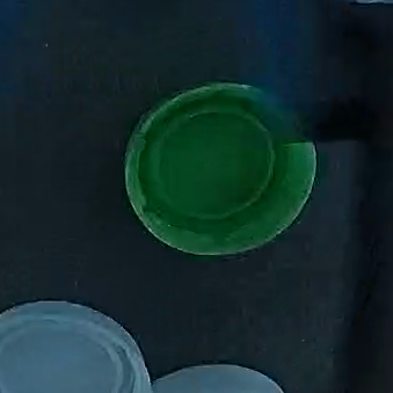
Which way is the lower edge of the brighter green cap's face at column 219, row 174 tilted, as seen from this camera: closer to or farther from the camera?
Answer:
Farther from the camera.
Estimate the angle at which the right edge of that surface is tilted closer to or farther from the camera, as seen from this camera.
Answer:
4° farther from the camera.
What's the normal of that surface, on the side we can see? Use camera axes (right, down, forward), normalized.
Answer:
(0.03, 0.30, -0.95)
